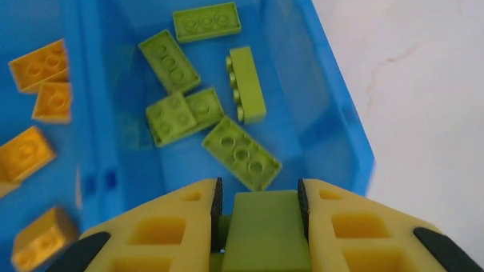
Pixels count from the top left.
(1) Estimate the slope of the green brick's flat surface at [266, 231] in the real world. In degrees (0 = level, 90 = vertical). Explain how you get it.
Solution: Normal (right, down, forward): x=-0.03, y=-0.82, z=-0.57
Up: x=0.05, y=-0.17, z=-0.98
Result: 45 deg
